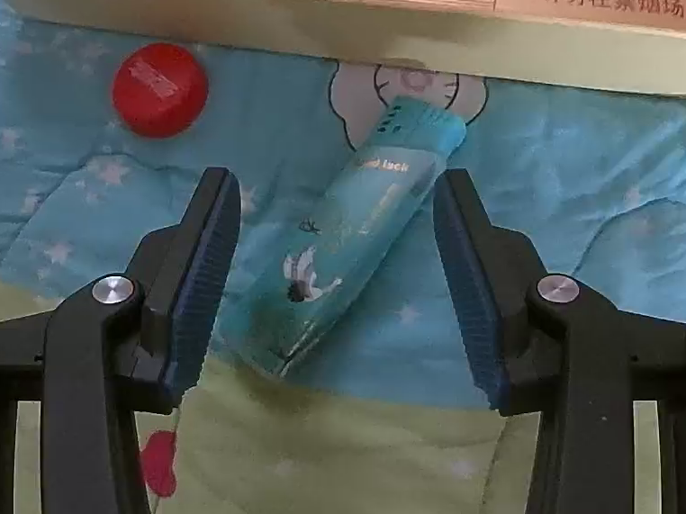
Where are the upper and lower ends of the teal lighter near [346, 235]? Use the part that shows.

[438, 103] and [248, 363]

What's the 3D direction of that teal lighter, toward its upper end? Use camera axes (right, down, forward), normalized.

[0.58, -0.81, 0.10]

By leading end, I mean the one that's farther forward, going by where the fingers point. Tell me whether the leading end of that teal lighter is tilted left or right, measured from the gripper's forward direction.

right

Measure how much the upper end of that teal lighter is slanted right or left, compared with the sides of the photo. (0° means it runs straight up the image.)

right by 36 degrees

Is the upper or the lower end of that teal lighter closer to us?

lower

